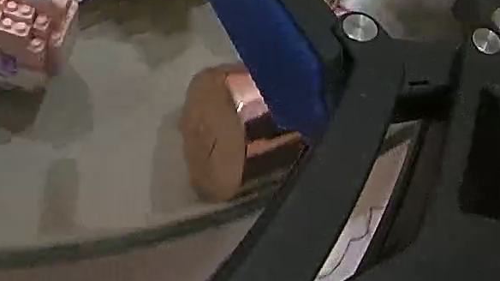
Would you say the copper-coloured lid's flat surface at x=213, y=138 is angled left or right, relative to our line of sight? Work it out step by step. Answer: Normal (right, down, forward): x=-0.87, y=0.20, z=-0.45
Result: left
